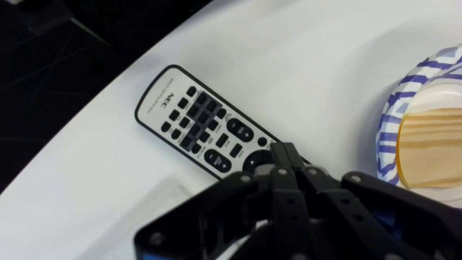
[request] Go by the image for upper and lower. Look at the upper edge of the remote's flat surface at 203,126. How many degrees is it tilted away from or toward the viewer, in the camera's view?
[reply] toward the viewer by 2°
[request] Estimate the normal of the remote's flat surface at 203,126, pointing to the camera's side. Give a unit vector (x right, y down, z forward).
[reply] (0.07, 0.05, -1.00)
